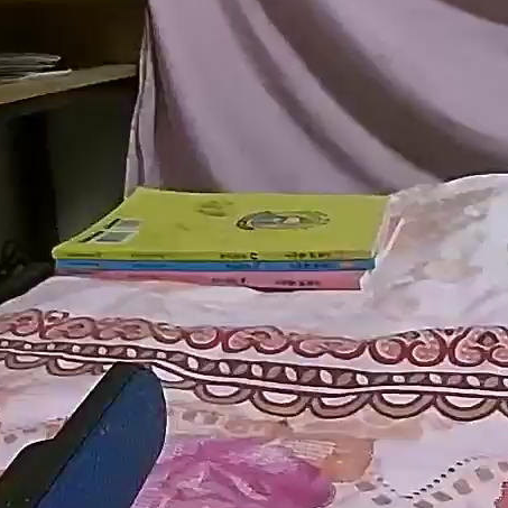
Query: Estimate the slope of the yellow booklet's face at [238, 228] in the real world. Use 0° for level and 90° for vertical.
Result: 3 degrees.
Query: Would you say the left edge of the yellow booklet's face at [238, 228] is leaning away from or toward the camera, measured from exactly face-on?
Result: Away from the camera.
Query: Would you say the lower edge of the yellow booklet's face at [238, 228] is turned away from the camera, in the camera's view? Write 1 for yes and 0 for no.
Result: 0
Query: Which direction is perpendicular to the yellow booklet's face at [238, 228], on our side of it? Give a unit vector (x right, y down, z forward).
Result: [-0.09, -0.94, -0.32]
